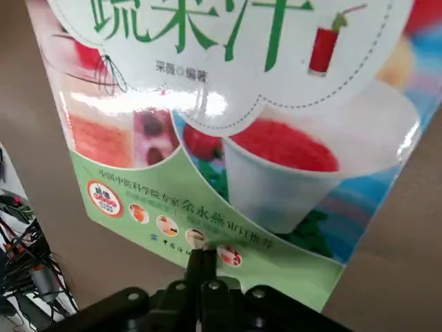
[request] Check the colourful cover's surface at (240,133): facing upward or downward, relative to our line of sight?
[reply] Down
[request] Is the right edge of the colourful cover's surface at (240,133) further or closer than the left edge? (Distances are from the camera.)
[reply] Closer
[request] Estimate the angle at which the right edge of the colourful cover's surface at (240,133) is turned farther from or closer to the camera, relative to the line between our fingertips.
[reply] 24 deg closer
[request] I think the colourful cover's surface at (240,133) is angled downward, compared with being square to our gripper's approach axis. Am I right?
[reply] Yes
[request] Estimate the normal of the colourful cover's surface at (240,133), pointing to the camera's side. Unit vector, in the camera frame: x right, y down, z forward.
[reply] [-0.41, 0.45, -0.80]
